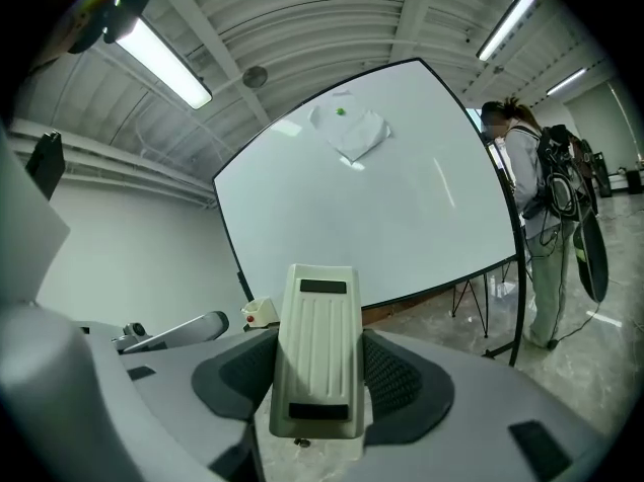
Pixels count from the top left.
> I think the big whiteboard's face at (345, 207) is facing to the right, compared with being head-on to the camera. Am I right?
no
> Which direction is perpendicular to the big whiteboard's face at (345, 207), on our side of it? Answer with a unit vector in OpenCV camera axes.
(-0.33, 0.09, -0.94)
